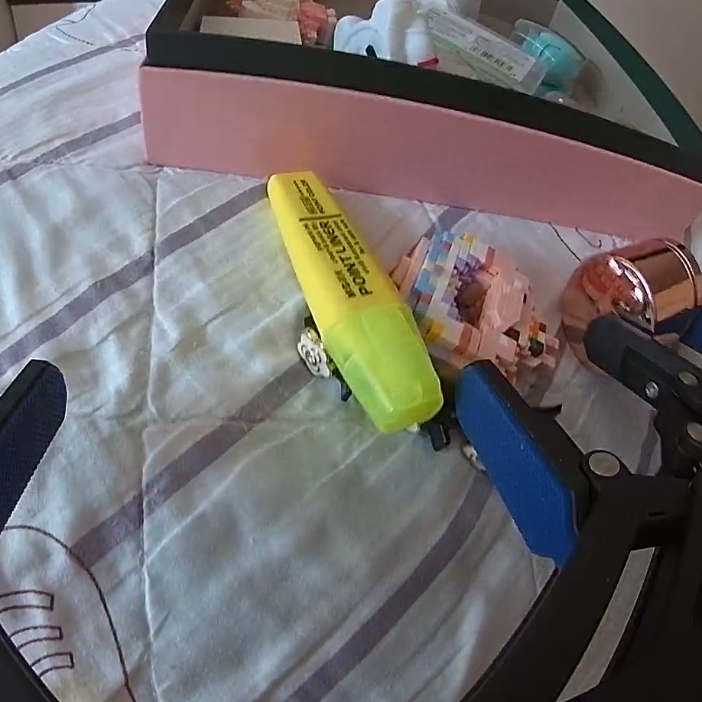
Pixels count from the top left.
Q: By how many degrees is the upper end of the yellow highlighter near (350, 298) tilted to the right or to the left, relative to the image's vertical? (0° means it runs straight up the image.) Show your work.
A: Ends: upper (286, 168); lower (411, 428)
Result: to the left by 26°
